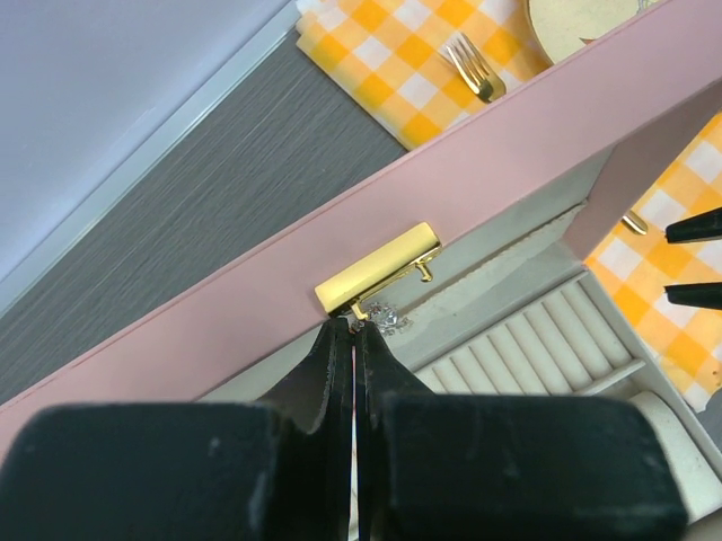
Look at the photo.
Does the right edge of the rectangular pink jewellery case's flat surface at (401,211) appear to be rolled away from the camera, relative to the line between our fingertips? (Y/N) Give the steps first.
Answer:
Normal (right, down, forward): (-0.16, -0.24, -0.96)
Line between the fingertips: (1.00, 0.00, 0.01)
Result: N
